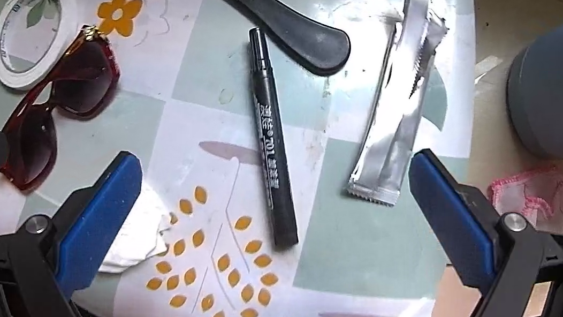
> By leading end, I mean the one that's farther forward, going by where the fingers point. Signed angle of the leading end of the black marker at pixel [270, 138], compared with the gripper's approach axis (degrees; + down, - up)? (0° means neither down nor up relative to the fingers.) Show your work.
Ends: upper [254, 28]; lower [287, 248]
Axis, lower to upper (right, down, forward): x=-0.15, y=-0.99, z=0.02
Fingers: x=-0.02, y=-0.52, z=0.85
Result: -57
